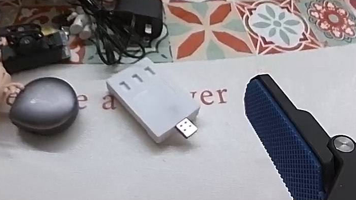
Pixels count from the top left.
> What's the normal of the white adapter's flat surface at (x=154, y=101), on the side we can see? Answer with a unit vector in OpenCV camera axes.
(0.09, -0.58, -0.81)
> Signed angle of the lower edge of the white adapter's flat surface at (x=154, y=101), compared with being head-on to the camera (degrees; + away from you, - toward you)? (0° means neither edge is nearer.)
-35
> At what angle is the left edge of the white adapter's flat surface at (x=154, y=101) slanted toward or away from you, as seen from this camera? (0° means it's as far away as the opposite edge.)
toward by 2 degrees
